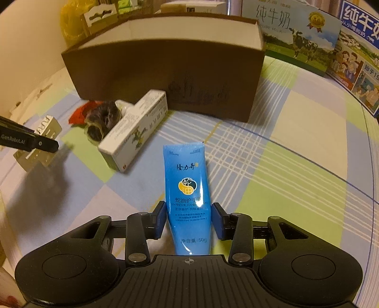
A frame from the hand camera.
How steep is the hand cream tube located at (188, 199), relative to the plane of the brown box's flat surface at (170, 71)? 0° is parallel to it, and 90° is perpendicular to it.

68°

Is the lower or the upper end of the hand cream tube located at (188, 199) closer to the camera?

the lower end

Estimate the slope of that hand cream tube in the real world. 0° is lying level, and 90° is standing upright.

7°

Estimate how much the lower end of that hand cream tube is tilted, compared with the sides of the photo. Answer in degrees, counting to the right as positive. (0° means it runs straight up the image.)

4

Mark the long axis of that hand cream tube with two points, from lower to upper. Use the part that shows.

(191, 256) and (184, 143)

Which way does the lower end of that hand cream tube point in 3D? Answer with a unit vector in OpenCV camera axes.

x=0.07, y=0.88, z=-0.48

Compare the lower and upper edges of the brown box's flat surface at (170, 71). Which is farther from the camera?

the lower edge

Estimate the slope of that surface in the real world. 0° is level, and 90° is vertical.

90°

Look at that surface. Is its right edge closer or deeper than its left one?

closer

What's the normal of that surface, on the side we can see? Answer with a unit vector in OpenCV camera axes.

x=-0.29, y=0.78, z=-0.55

